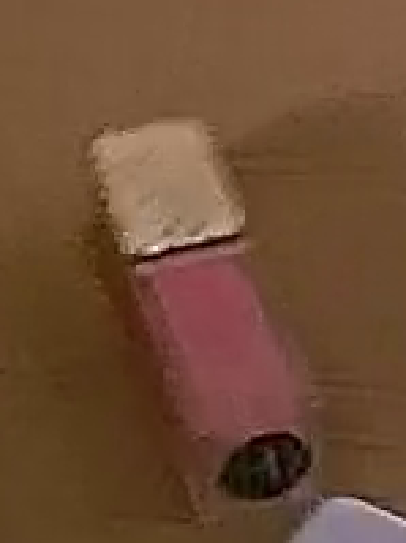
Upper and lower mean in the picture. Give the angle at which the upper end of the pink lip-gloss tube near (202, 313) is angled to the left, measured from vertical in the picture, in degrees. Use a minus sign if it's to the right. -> 18
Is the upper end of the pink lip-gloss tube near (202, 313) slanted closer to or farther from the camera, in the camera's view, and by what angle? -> 46° farther from the camera.
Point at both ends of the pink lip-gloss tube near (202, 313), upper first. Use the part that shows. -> (142, 121) and (265, 505)
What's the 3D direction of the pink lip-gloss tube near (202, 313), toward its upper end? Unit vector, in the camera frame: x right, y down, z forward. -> [-0.22, -0.66, 0.72]
